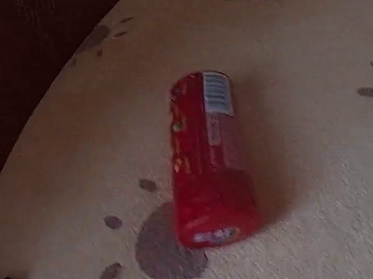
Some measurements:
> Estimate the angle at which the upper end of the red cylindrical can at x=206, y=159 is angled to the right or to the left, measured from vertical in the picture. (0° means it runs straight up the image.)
Left by 8°
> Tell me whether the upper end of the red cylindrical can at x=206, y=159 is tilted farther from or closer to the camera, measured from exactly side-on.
Farther
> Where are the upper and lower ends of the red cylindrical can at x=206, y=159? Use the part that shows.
x=196, y=71 and x=220, y=247
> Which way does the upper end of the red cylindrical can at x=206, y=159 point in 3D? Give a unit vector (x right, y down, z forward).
(-0.09, -0.75, 0.65)
